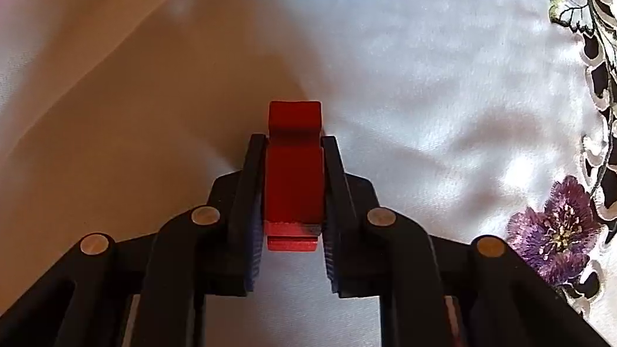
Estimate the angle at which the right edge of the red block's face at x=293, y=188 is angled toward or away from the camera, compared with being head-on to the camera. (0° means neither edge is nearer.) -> Toward by 2 degrees
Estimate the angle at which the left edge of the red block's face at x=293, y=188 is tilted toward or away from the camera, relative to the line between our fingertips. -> Away by 3 degrees
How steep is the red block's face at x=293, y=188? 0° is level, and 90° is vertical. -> 10 degrees
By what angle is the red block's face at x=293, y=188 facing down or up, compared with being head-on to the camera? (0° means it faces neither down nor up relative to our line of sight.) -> Up by 11 degrees
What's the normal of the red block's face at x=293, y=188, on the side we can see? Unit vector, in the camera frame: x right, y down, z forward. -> x=0.00, y=-0.24, z=-0.97
